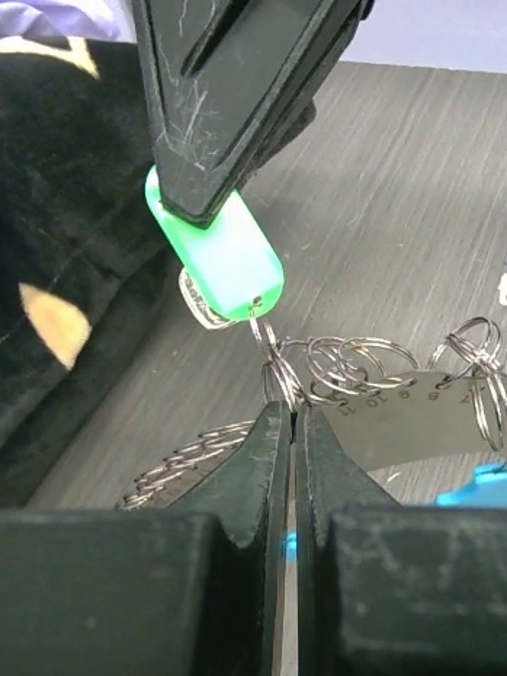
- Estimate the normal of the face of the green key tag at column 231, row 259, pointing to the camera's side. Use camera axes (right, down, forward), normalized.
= x=0.04, y=-0.11, z=-0.99
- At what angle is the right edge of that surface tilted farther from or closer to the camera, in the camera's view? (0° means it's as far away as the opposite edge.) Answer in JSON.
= {"direction": "none", "degrees": 0}
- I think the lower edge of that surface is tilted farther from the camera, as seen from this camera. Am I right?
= No.
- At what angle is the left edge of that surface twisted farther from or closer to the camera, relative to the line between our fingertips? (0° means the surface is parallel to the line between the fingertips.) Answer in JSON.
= {"direction": "closer", "degrees": 6}
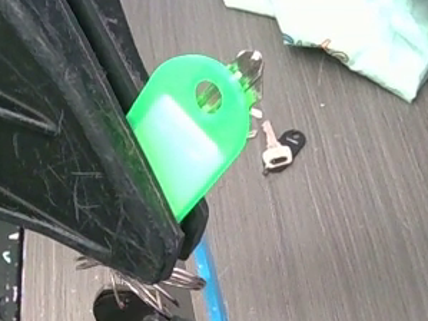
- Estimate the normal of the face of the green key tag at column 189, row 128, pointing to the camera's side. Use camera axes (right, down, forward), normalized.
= x=-0.44, y=0.28, z=-0.85
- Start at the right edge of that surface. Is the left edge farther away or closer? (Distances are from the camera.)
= Farther away.
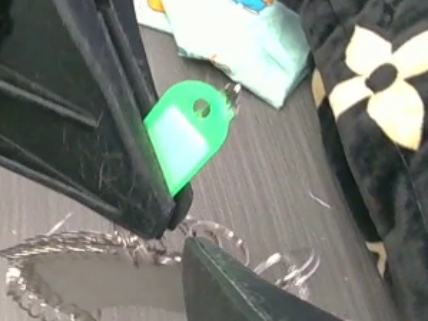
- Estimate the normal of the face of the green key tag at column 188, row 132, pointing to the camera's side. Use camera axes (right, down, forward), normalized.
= x=-0.36, y=0.12, z=-0.93
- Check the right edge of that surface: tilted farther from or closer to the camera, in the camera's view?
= Closer.
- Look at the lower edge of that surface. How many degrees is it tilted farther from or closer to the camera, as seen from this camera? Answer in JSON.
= {"direction": "farther", "degrees": 5}
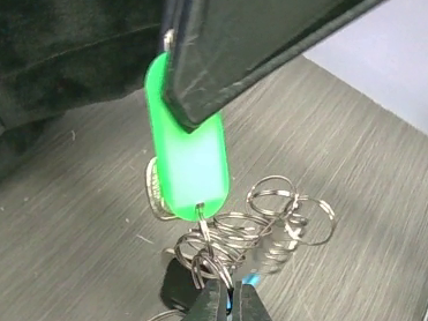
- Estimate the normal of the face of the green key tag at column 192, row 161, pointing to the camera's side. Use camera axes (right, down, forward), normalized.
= x=0.46, y=0.04, z=-0.89
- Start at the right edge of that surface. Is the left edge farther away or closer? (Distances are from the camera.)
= Closer.
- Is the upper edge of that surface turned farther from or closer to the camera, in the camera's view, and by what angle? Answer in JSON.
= {"direction": "closer", "degrees": 3}
